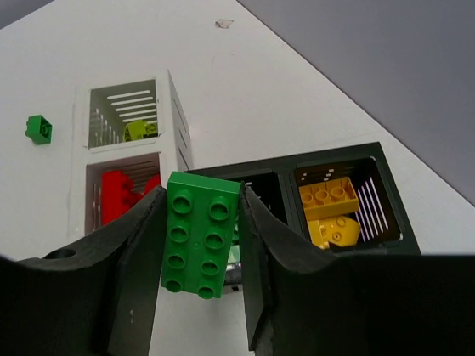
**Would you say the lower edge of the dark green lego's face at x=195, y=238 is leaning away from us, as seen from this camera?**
Yes.

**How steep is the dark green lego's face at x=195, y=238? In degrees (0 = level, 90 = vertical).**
47°.

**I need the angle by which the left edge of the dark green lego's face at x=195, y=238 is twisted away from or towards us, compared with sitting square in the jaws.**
Away from us by 2°.

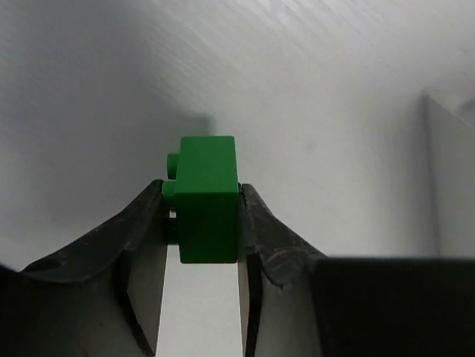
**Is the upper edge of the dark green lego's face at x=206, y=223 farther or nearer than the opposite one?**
Nearer.

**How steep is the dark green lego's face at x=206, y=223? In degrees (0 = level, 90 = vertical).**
10°.

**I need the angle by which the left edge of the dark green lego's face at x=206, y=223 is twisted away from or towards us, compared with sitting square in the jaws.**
Towards us by 1°.

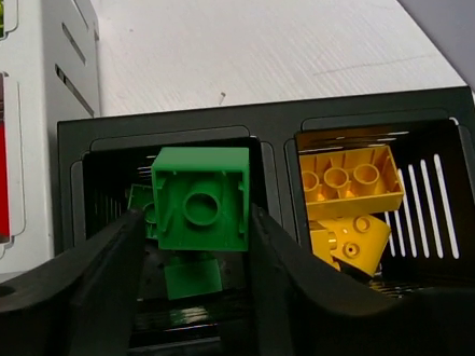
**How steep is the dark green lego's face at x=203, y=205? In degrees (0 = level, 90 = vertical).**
13°.

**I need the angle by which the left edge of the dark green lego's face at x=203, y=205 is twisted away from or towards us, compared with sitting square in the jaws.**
Away from us by 2°.

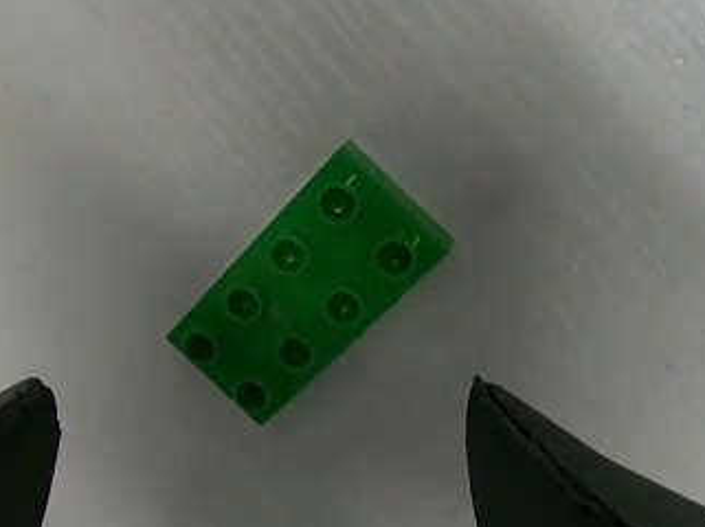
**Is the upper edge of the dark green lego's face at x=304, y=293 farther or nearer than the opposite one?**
Nearer.

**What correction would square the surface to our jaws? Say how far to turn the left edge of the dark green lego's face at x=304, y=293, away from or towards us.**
Turn it towards us by 14°.

